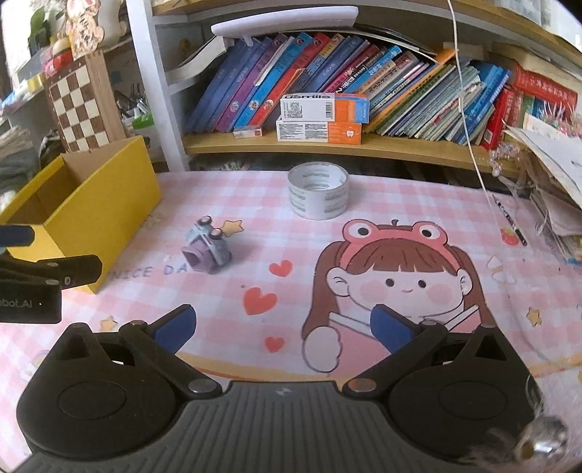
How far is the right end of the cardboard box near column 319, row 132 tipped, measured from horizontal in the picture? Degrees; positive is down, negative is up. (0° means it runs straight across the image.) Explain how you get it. Ends: right column 361, row 135; left column 276, row 131
Result: 3
